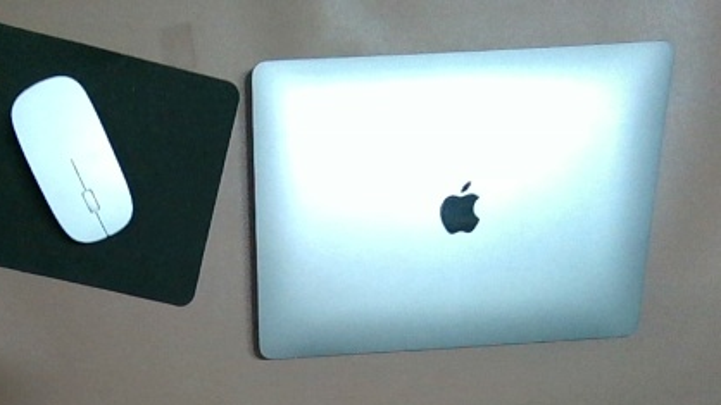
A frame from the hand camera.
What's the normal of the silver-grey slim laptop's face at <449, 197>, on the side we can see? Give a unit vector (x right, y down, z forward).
x=0.30, y=-0.03, z=-0.95
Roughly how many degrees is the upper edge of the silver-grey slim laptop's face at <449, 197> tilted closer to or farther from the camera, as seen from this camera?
1° farther from the camera
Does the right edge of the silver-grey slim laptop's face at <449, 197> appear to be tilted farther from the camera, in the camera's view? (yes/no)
yes
